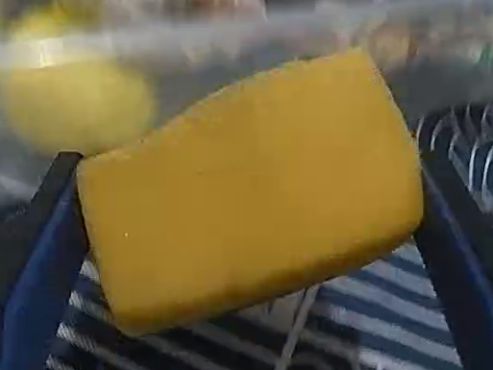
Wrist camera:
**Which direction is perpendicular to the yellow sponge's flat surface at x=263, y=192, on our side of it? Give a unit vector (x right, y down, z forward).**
x=0.11, y=-0.32, z=-0.94

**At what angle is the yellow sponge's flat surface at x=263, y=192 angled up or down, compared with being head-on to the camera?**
Up by 18 degrees.

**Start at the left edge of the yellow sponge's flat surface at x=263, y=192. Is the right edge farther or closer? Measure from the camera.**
Farther.

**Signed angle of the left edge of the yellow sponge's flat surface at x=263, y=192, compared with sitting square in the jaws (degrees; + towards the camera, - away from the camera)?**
6

